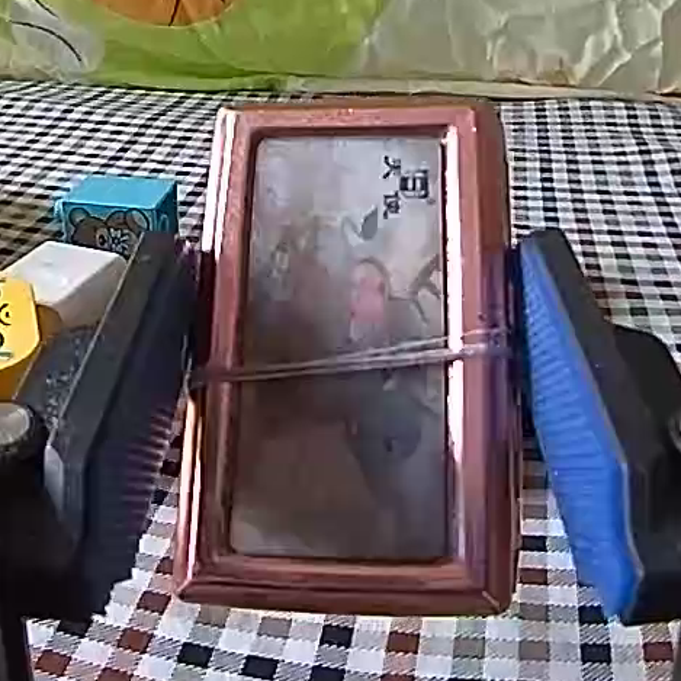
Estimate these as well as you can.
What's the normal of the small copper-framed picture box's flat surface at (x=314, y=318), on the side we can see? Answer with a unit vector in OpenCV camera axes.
[-0.11, -0.24, -0.96]
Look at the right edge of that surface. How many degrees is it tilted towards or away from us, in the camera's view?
8° towards us
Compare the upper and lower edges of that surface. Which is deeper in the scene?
The upper edge
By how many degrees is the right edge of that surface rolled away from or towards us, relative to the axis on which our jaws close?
6° towards us
